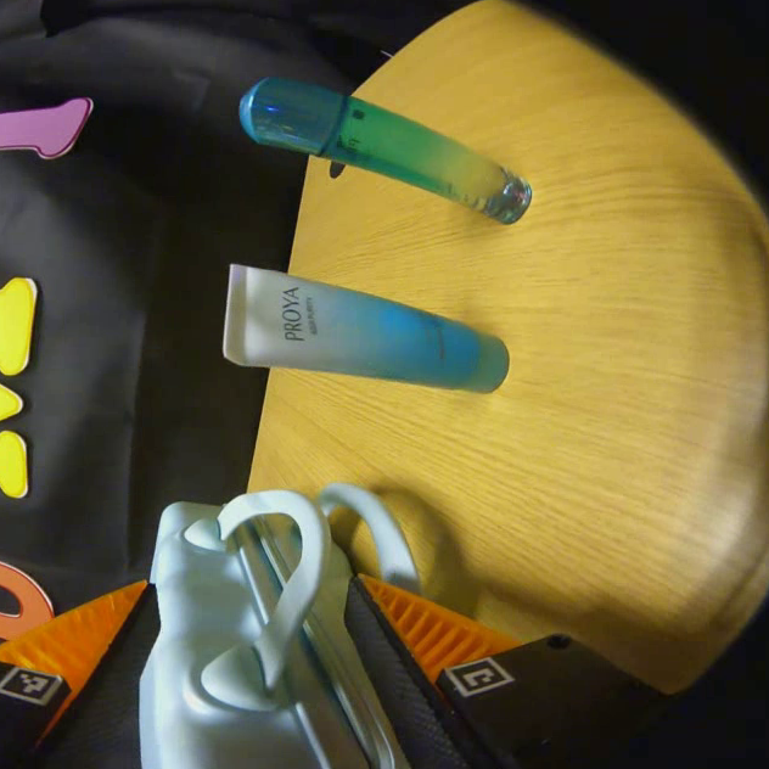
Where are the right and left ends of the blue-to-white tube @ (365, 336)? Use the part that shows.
(507, 370) and (221, 312)

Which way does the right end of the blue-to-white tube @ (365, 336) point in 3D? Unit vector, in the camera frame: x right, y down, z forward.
x=0.80, y=0.12, z=0.59

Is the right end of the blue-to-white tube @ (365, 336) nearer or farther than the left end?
farther

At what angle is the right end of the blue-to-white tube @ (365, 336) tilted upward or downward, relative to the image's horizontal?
11° downward

